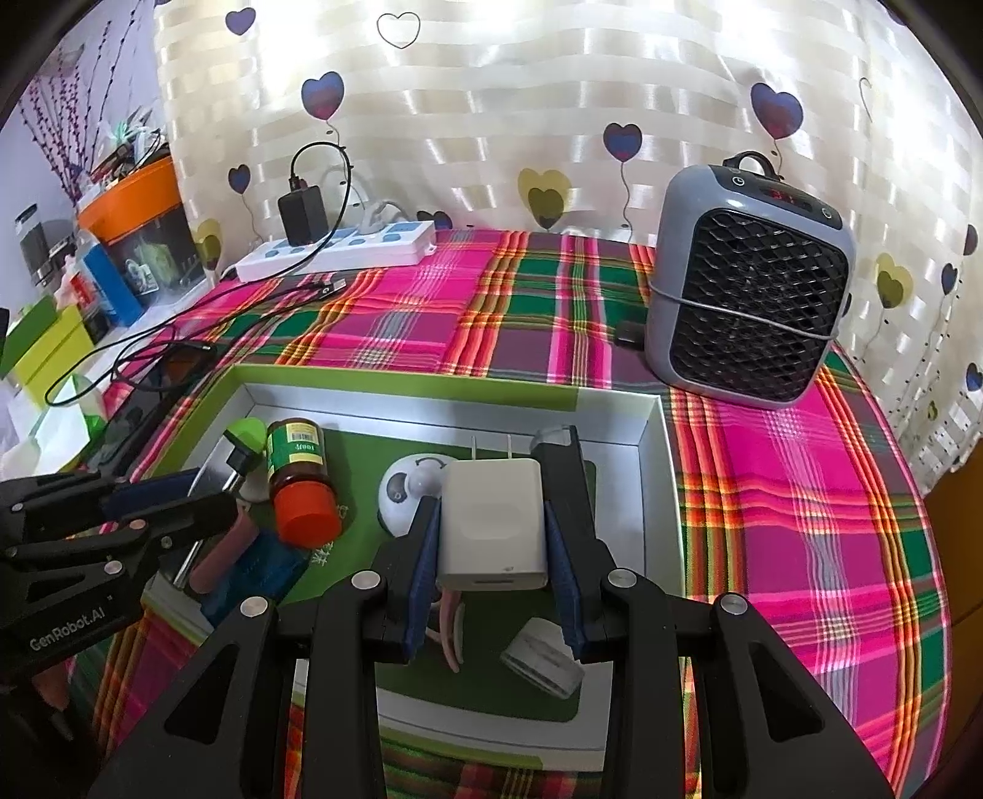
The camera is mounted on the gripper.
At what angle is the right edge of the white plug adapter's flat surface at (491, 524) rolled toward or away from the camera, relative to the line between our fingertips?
7 degrees toward

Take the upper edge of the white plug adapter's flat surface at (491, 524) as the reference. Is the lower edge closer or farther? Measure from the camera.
closer

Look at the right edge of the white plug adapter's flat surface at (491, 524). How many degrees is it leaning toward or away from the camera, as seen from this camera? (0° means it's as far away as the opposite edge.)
7 degrees toward

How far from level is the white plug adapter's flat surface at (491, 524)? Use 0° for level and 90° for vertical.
6 degrees

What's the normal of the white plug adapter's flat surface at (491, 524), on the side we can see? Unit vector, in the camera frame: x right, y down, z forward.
[-0.11, -0.66, -0.75]

